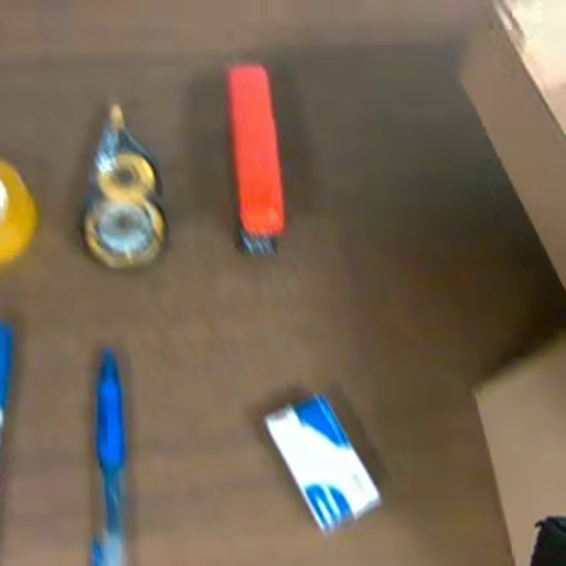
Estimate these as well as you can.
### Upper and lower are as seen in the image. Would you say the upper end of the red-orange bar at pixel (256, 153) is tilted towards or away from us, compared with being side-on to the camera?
Away from us

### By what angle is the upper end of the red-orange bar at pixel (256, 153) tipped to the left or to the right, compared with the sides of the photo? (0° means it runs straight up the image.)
6 degrees to the left

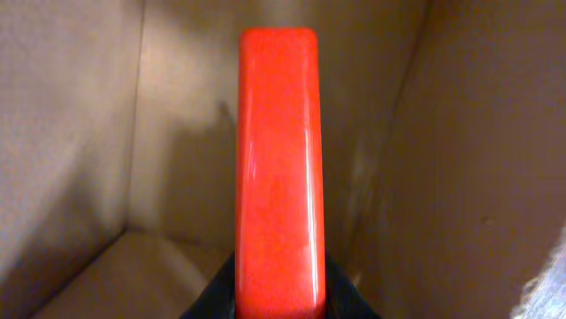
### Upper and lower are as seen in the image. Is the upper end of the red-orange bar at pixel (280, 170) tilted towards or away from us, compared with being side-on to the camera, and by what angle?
11 degrees away from us

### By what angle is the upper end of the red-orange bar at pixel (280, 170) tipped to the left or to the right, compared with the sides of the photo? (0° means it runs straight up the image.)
1 degree to the right

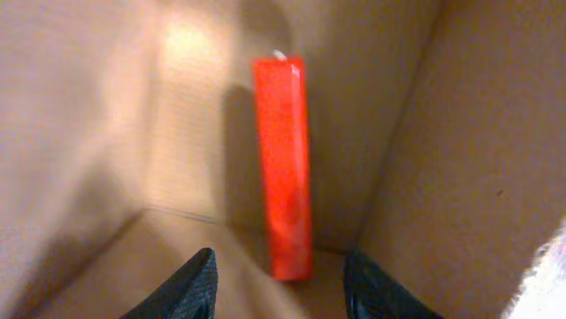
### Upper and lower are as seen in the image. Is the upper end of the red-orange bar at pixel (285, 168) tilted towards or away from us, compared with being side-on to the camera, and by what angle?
16 degrees towards us

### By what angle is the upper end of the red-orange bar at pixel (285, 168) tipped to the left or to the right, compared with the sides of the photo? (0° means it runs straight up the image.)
3 degrees to the left

